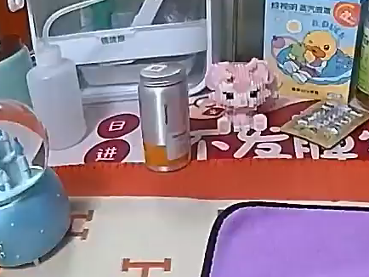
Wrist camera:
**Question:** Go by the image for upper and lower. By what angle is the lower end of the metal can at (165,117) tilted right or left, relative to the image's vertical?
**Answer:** 4° right

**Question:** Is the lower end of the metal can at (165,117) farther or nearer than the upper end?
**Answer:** farther

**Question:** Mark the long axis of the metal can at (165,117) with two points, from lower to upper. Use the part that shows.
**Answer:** (170,171) and (161,63)

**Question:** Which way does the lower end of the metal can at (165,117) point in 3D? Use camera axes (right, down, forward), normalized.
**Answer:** [0.08, 0.92, 0.39]

